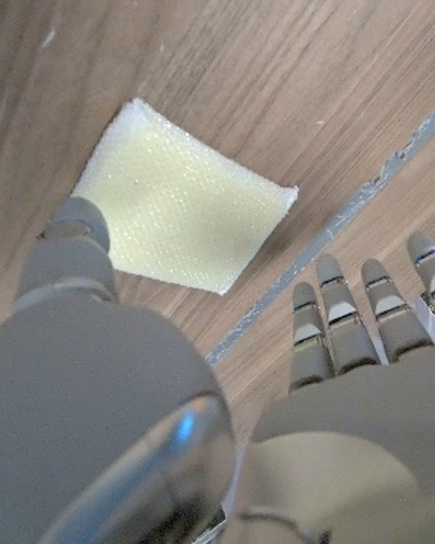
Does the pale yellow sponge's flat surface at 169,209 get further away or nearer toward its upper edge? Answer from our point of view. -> Nearer.
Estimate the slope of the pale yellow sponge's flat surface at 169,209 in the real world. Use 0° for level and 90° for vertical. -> 2°.
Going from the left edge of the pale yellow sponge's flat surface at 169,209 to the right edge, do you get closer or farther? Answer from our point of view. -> Farther.
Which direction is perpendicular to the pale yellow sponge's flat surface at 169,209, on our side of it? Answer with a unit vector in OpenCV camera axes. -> (0.28, 0.74, -0.61)
